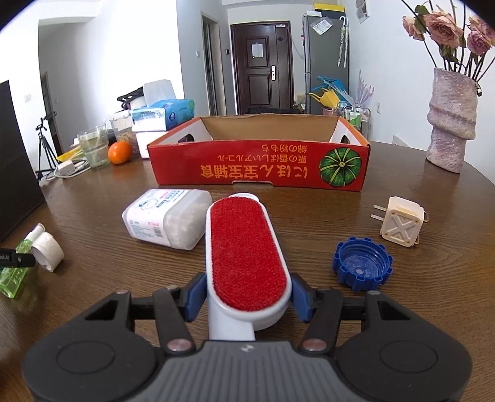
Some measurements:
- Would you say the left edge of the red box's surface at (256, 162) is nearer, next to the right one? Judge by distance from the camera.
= No.
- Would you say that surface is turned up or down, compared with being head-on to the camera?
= Down.
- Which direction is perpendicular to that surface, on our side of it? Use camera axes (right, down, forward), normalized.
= x=-0.18, y=0.56, z=-0.81
